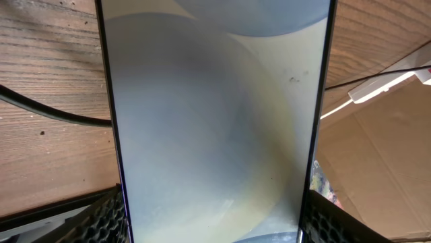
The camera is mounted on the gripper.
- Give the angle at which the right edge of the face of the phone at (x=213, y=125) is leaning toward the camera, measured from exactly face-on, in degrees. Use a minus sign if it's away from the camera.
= 0
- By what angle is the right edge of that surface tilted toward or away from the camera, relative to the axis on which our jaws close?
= Away from the camera by 1°.
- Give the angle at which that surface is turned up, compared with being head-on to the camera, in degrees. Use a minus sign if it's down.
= -18
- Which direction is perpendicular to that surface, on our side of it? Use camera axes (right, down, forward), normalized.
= x=0.01, y=0.29, z=-0.96
